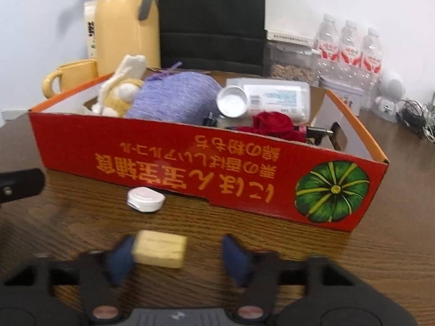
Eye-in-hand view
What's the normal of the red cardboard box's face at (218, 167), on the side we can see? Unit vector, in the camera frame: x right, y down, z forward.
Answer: (-0.20, 0.54, -0.82)
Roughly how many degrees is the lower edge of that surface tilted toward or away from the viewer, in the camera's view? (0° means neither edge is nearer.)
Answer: Away by 34 degrees
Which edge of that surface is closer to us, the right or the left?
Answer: Right
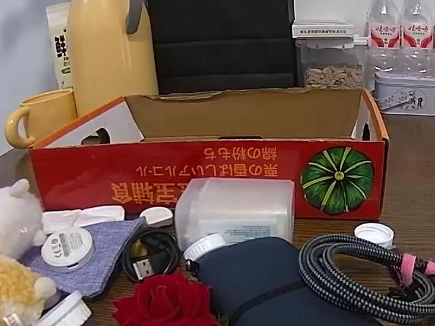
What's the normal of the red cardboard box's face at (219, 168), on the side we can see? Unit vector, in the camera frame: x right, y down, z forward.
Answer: (-0.23, 0.39, -0.89)
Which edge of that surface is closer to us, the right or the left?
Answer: Right
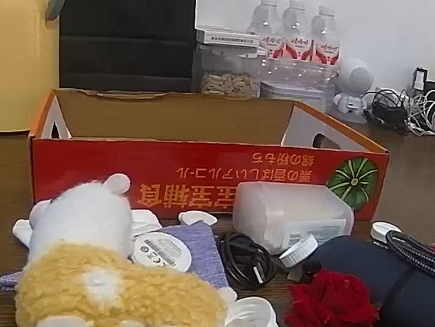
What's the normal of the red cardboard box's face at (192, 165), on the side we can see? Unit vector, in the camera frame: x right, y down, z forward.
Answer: (0.25, 0.37, -0.89)
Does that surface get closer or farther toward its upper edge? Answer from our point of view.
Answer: Closer
